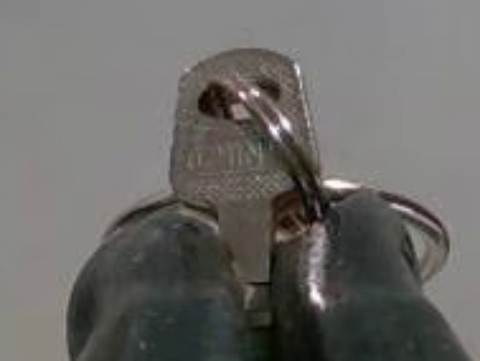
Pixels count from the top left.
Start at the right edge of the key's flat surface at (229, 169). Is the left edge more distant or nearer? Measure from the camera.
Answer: more distant
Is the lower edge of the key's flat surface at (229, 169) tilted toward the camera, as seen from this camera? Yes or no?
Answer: yes
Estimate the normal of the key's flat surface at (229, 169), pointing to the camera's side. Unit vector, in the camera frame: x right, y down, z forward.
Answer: [-0.16, -0.49, -0.86]
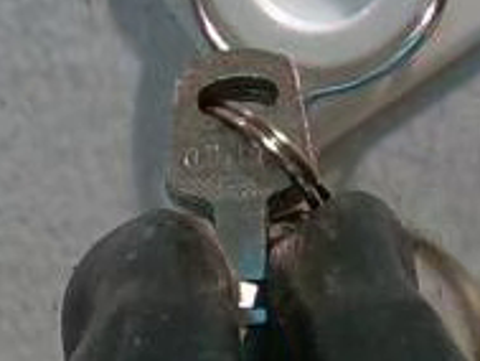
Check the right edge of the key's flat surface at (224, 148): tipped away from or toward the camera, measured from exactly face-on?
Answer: toward
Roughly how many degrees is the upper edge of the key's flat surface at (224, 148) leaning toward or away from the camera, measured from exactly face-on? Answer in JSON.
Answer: {"direction": "away", "degrees": 42}
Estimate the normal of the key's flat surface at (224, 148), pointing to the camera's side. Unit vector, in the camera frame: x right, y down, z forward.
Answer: [-0.15, -0.64, -0.75]
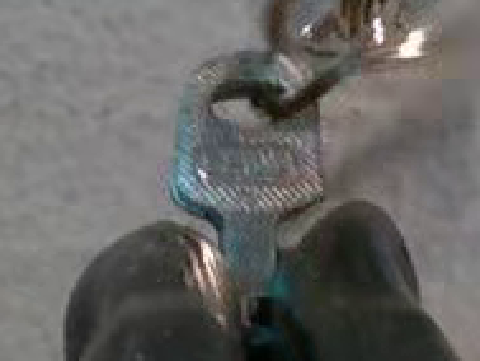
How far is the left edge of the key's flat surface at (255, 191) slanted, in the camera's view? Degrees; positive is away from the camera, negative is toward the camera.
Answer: -4
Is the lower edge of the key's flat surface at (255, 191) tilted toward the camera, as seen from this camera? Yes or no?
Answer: yes
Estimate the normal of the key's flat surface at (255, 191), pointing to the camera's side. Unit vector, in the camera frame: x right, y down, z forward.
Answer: [0.04, -0.63, -0.77]
